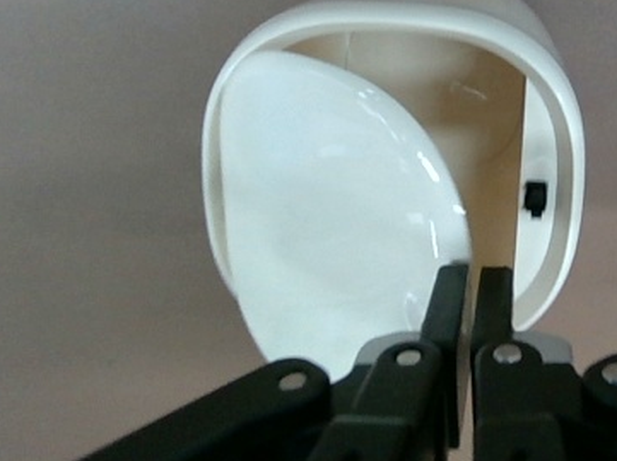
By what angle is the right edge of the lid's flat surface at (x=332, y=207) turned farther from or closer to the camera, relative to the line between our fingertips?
23 degrees closer to the camera.
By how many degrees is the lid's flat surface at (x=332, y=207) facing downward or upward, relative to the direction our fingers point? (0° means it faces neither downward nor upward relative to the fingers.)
2 degrees downward.
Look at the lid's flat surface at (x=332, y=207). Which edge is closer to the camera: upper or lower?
The upper edge.
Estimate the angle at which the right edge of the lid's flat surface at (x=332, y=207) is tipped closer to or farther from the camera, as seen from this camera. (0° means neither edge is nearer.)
42 degrees closer to the camera.
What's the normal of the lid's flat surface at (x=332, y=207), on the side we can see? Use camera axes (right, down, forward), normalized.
x=-0.65, y=0.36, z=-0.67
